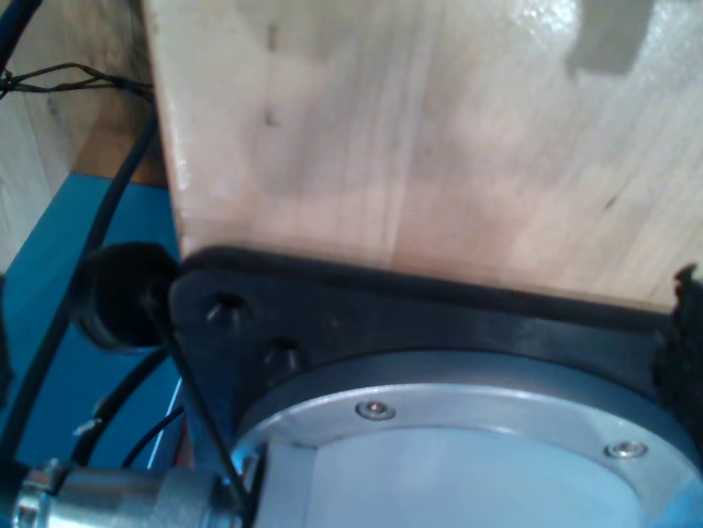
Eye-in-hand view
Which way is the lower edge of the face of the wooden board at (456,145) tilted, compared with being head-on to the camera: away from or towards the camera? Away from the camera
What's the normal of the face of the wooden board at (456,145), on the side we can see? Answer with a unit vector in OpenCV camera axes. x=-0.12, y=0.71, z=-0.70
